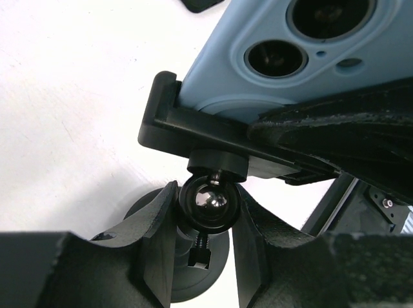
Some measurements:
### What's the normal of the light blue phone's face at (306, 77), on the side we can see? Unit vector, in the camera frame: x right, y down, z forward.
x=-0.23, y=0.91, z=-0.34

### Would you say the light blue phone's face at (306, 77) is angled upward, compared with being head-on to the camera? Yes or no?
no

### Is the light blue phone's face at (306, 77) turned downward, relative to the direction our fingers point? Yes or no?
yes

